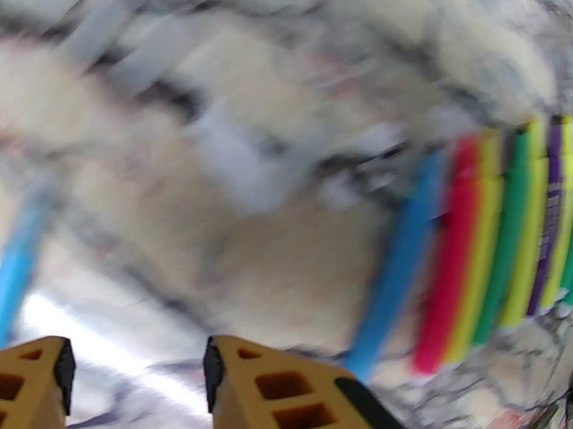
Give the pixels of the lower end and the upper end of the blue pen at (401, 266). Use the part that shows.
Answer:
(351, 376) and (434, 148)
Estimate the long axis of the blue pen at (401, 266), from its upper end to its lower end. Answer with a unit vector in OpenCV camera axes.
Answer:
[-0.34, 0.94, -0.04]
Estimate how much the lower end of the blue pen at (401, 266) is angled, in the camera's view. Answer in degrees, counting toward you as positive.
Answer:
1
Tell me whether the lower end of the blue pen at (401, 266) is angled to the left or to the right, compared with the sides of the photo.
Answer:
Left
